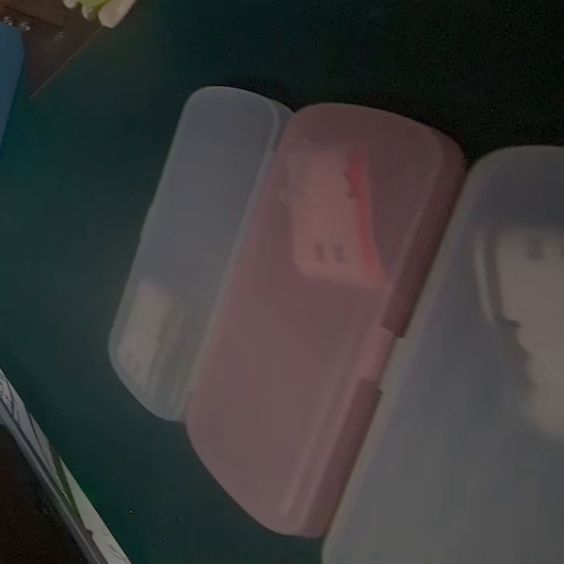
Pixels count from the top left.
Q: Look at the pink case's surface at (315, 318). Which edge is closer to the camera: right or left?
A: Right
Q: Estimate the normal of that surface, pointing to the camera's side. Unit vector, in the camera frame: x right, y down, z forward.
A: [-0.58, -0.11, -0.81]
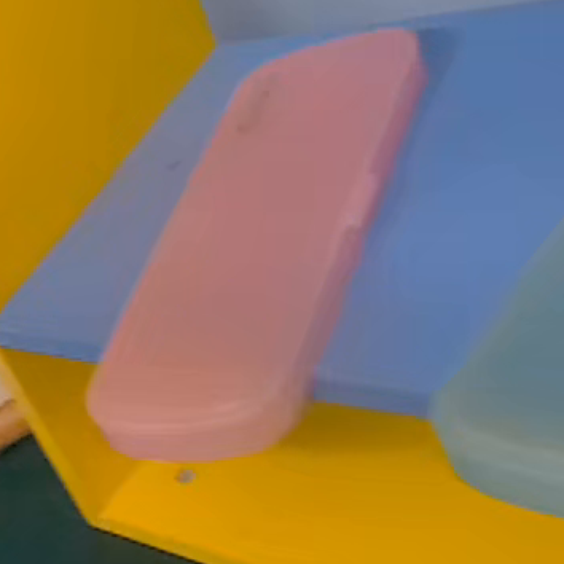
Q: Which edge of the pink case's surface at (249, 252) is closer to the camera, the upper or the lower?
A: Lower
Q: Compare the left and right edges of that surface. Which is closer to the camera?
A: Right
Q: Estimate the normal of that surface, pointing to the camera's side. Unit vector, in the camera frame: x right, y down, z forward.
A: [-0.29, -0.75, -0.59]
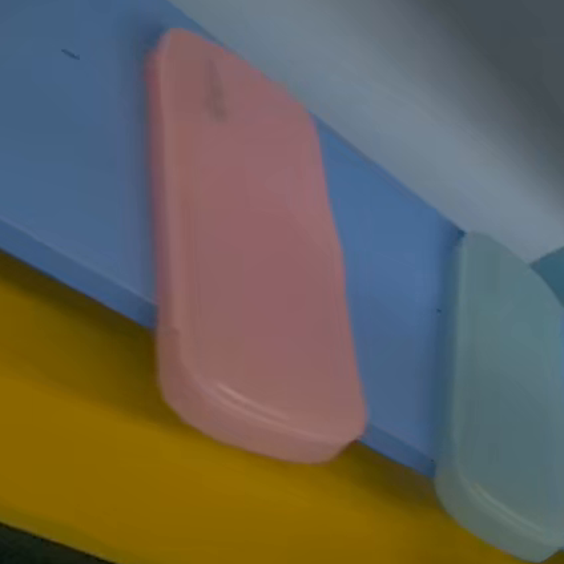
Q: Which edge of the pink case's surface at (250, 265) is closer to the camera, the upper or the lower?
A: Lower
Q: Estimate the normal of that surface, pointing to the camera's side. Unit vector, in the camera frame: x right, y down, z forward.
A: [0.55, -0.58, -0.60]
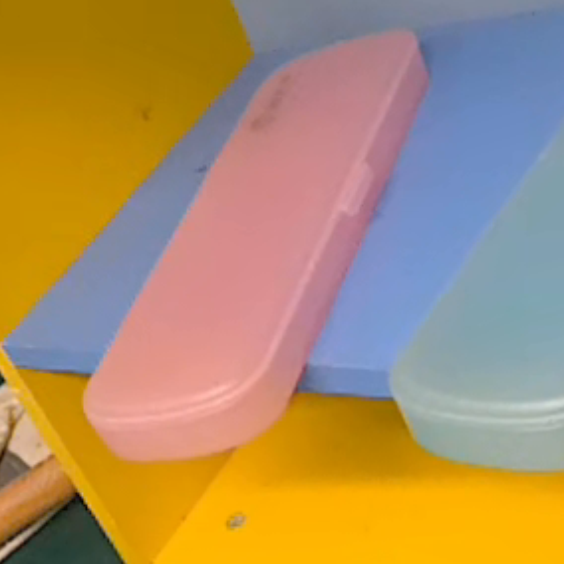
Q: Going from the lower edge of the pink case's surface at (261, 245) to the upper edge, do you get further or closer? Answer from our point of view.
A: Further
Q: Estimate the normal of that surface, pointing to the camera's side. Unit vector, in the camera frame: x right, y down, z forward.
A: [-0.39, -0.79, -0.48]
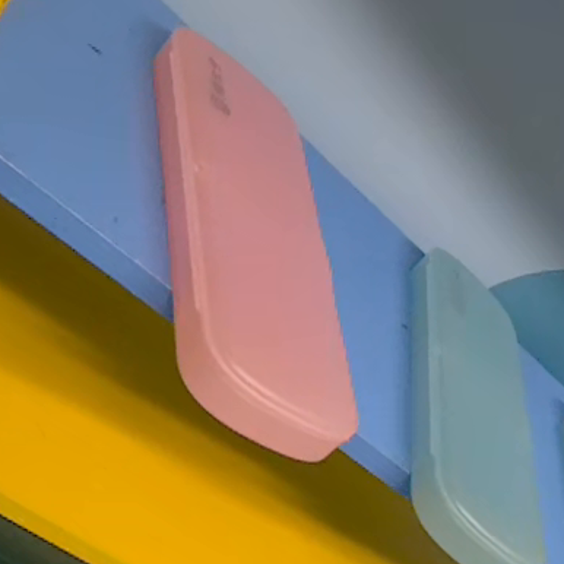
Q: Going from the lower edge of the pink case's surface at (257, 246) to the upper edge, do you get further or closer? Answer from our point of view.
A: Further
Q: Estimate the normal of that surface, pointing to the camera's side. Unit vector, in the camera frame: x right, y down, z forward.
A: [0.65, -0.58, -0.49]
